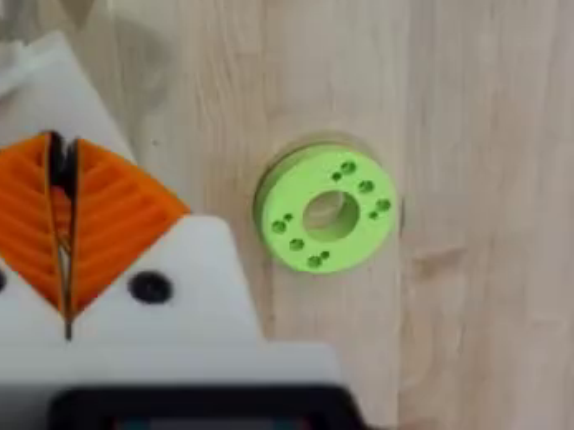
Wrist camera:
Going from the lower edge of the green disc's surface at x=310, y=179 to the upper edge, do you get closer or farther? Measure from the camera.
closer
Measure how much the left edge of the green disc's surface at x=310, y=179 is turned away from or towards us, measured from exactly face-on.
24° towards us
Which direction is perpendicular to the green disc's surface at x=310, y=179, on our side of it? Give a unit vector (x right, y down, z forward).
x=0.35, y=0.43, z=-0.83
